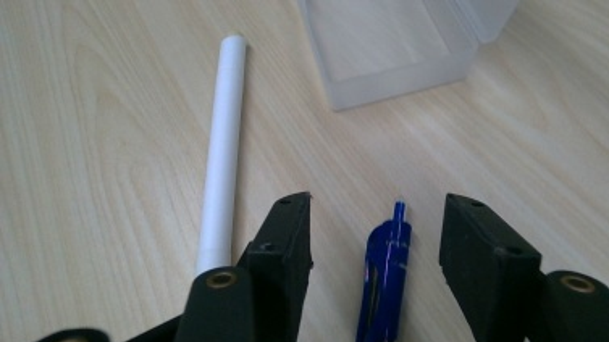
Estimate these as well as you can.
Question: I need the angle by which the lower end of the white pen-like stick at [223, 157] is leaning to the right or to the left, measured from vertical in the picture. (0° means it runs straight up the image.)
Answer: 5 degrees to the left.

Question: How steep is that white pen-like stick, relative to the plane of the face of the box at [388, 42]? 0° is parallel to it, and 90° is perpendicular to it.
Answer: 1 degree.

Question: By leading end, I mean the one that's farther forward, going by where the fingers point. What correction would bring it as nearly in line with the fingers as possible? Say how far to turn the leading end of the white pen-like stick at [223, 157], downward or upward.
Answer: Turn it 49 degrees downward.

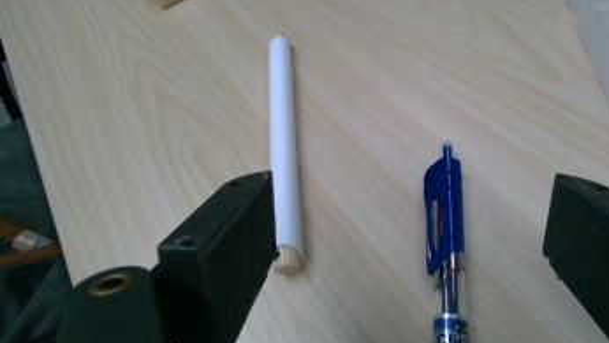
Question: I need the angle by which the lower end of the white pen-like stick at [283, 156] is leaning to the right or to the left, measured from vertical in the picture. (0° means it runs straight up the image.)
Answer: 3 degrees to the right.

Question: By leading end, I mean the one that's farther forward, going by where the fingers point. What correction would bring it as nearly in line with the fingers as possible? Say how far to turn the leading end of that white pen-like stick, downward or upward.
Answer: Turn it 36 degrees downward.

